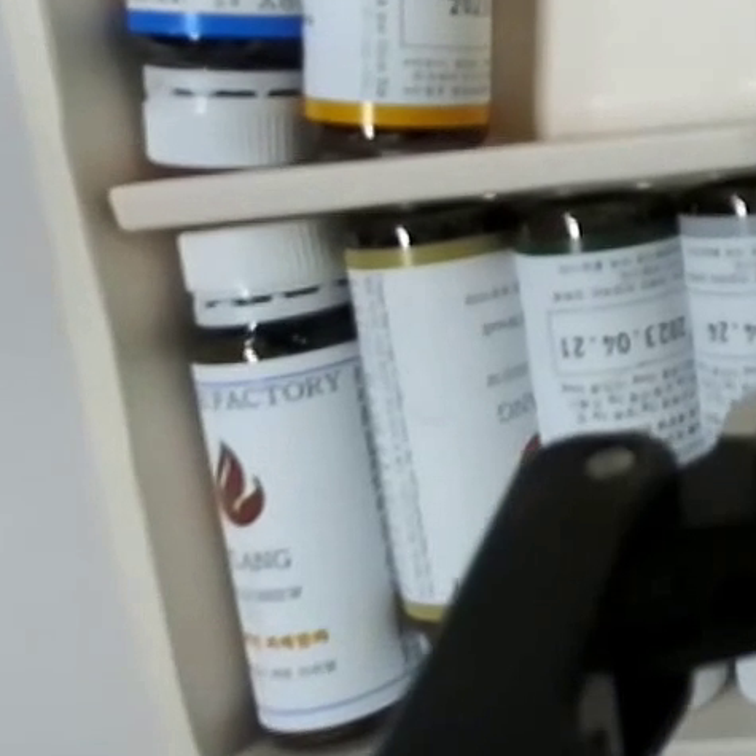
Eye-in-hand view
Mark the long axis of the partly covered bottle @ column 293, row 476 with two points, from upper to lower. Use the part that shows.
column 258, row 224 and column 331, row 742
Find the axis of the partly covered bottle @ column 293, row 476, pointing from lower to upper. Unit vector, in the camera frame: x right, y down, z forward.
[-0.15, -0.98, -0.16]
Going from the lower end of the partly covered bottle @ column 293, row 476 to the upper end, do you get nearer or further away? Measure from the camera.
Nearer
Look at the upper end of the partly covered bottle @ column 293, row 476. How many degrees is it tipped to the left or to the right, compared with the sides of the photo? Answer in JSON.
{"direction": "left", "degrees": 8}
